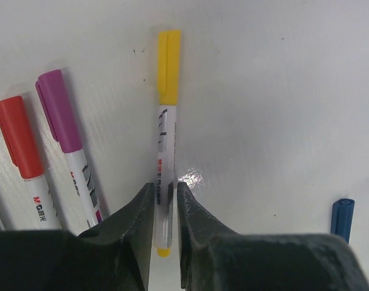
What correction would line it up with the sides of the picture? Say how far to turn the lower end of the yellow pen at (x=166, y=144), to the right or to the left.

Turn it right by 2°.

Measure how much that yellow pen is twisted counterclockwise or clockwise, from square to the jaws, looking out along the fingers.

CW by 3°.

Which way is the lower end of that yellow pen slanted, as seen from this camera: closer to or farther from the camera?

Farther.

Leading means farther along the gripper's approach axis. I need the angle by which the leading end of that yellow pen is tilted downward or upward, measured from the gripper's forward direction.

Up by 57°.

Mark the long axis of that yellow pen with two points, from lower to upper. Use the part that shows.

(x=162, y=256) and (x=169, y=29)

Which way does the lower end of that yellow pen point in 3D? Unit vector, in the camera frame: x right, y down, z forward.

(-0.05, 0.97, 0.23)

